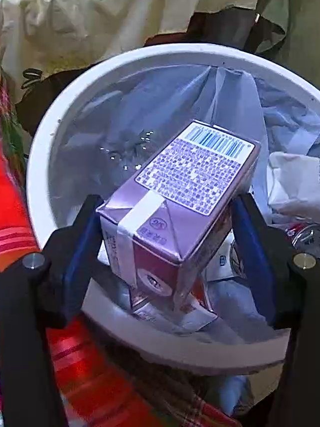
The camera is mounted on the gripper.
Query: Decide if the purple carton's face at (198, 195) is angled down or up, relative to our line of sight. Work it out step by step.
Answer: Normal (right, down, forward): [0.03, -0.56, -0.83]
Result: up
